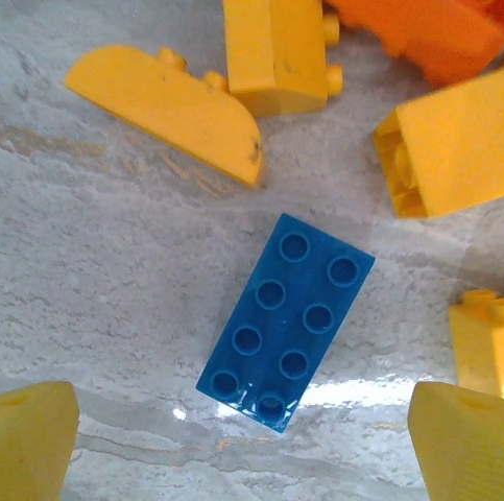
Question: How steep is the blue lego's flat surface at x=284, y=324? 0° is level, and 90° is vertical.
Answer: 2°.

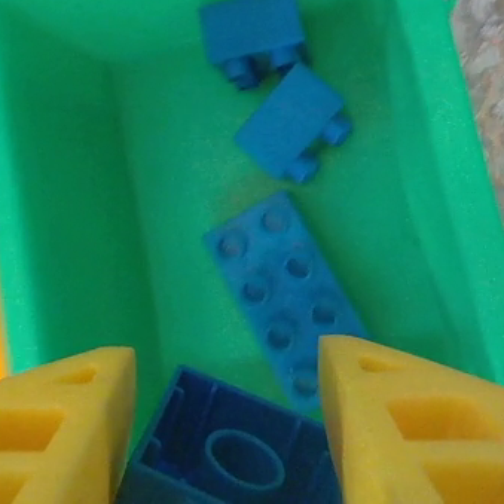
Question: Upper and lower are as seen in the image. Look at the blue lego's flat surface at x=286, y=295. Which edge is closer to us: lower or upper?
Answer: Upper.

